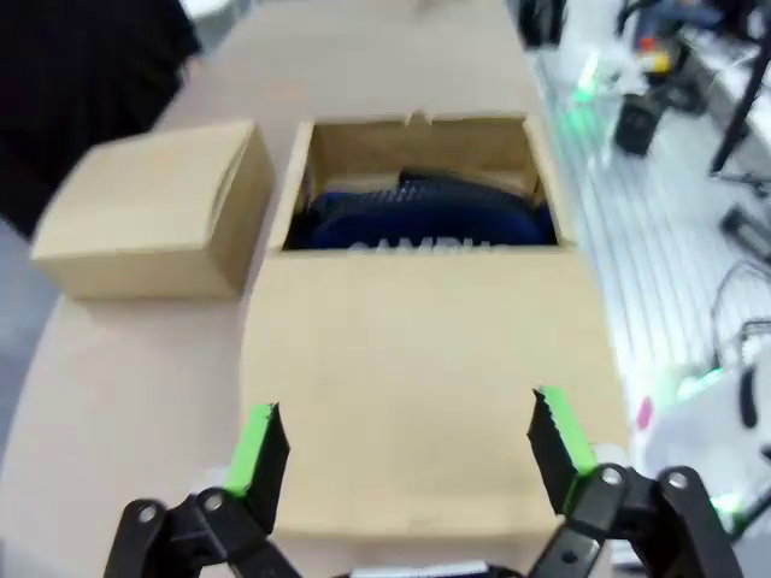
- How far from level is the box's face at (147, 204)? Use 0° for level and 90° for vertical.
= 1 degree
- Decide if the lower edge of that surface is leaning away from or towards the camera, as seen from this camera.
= towards
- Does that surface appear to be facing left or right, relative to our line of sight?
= left
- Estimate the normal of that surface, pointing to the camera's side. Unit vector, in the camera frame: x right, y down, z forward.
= [-0.07, -0.55, -0.83]
